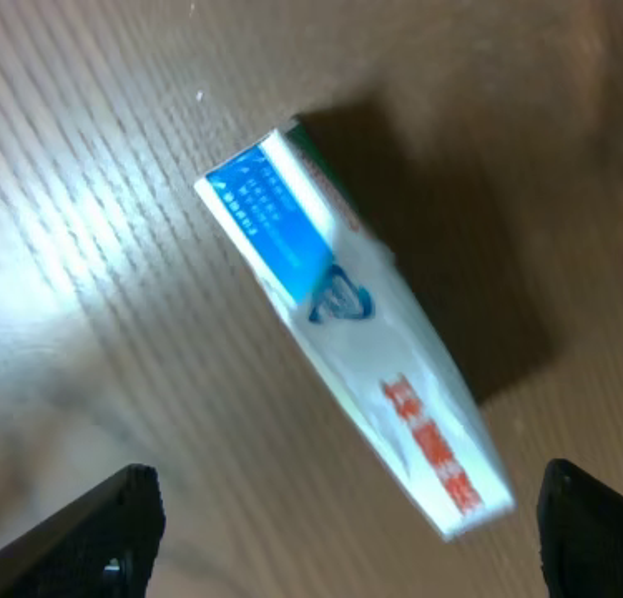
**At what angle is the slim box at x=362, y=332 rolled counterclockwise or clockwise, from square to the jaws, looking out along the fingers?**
32° counterclockwise

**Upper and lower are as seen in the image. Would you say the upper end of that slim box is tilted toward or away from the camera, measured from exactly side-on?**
toward

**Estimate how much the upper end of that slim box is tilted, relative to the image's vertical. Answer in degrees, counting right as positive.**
-33

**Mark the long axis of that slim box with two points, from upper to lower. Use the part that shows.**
x=243, y=150 and x=487, y=524

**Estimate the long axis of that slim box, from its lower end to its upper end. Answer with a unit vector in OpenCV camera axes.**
x=-0.53, y=-0.80, z=-0.29

